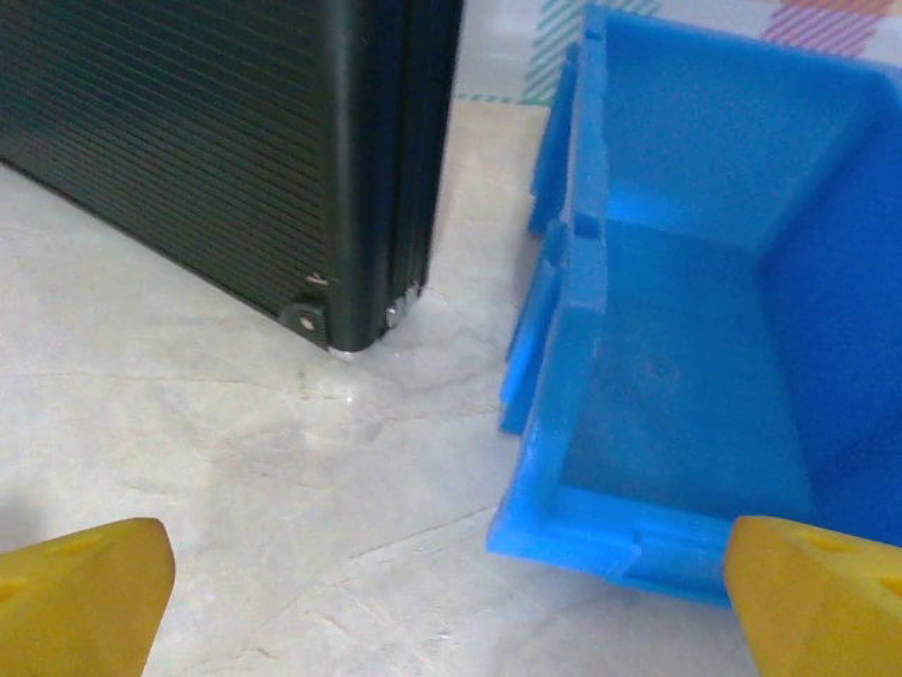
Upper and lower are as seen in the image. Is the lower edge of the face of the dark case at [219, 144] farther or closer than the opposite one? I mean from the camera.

Farther.

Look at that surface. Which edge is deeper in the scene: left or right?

The left edge.

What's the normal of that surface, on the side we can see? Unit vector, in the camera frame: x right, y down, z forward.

x=-0.48, y=0.64, z=-0.59

